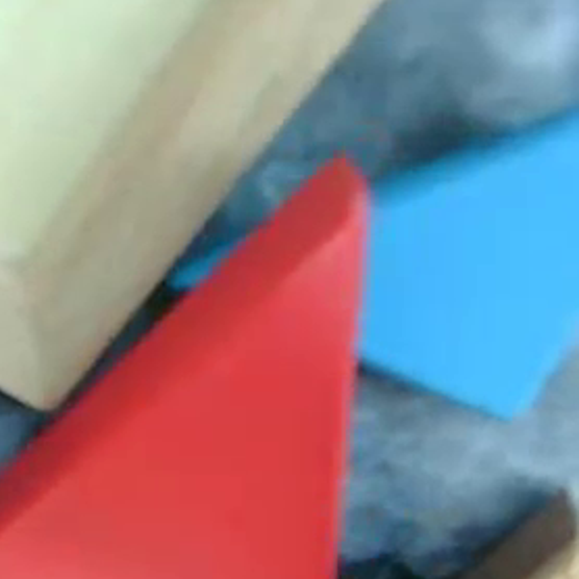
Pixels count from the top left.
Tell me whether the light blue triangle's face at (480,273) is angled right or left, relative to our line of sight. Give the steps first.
Normal (right, down, forward): [0.28, 0.32, -0.90]
Result: Right
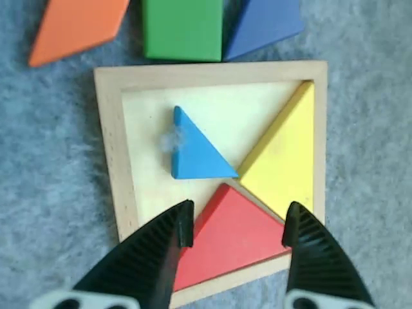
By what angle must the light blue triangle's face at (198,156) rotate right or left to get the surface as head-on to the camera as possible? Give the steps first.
Normal (right, down, forward): [0.39, 0.17, -0.91]
Result: Turn it 22° left
